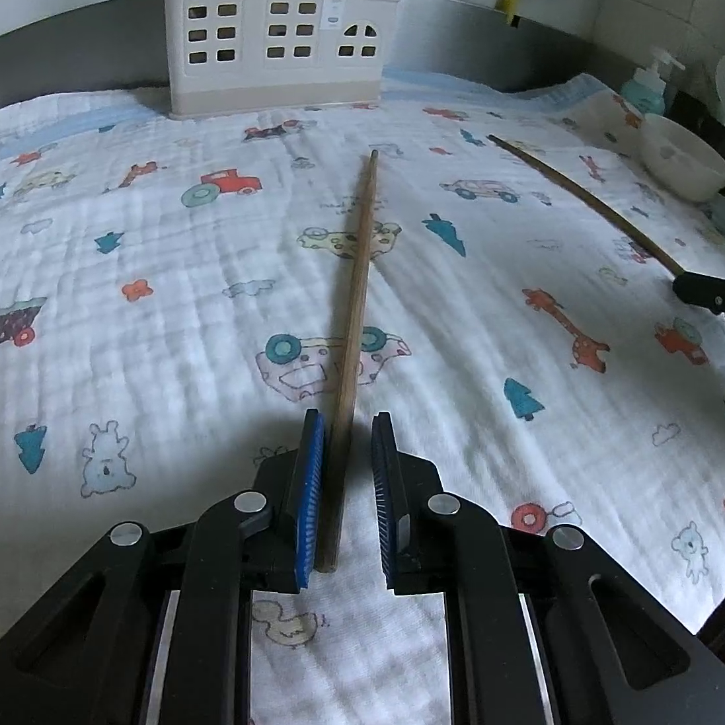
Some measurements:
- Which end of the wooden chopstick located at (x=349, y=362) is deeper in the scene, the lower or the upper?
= Upper
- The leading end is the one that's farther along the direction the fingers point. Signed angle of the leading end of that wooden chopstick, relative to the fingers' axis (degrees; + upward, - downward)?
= 35
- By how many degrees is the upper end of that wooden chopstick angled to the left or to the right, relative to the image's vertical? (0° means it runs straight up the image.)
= 7 deg right
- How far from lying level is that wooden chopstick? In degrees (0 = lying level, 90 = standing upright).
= 1 deg
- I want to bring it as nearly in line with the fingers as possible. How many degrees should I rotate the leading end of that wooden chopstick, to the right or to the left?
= Turn it 7 deg left
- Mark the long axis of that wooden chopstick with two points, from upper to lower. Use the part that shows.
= (x=374, y=150) and (x=324, y=572)
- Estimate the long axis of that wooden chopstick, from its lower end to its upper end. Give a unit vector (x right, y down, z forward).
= (0.08, -0.82, 0.57)
